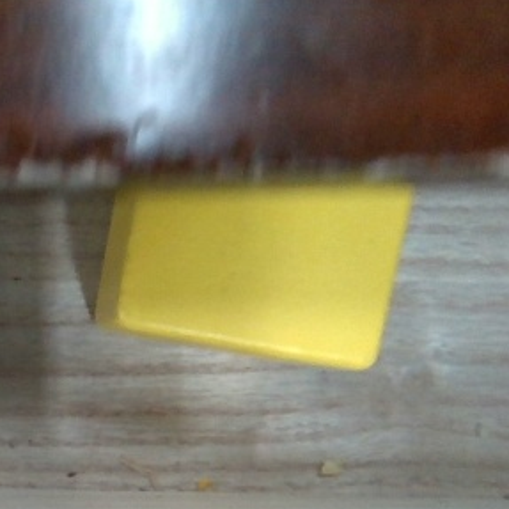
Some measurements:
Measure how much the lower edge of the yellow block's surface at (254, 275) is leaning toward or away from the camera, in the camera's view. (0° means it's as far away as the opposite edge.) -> Toward the camera by 1 degree.
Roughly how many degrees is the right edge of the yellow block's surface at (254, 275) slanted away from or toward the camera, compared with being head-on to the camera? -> Away from the camera by 18 degrees.
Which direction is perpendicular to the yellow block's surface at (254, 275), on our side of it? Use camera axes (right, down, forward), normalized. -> [0.31, -0.05, -0.95]
